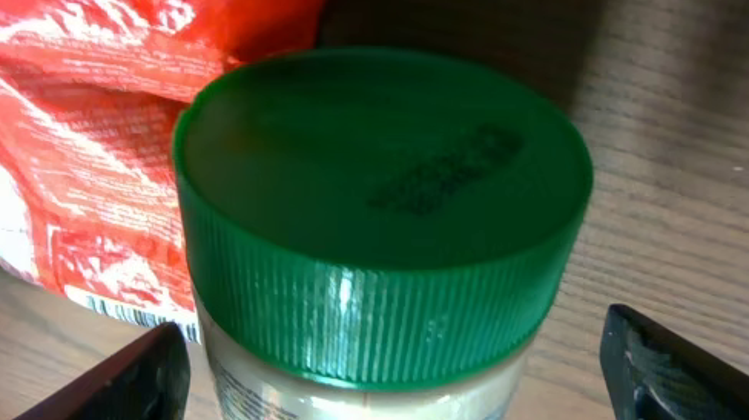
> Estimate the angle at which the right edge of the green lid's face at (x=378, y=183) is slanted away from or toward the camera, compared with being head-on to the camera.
6 degrees away from the camera.
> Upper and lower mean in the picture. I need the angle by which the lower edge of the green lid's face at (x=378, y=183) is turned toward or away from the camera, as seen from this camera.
46 degrees toward the camera.
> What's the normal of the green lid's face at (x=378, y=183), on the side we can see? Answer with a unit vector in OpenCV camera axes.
[0.07, -0.68, -0.73]
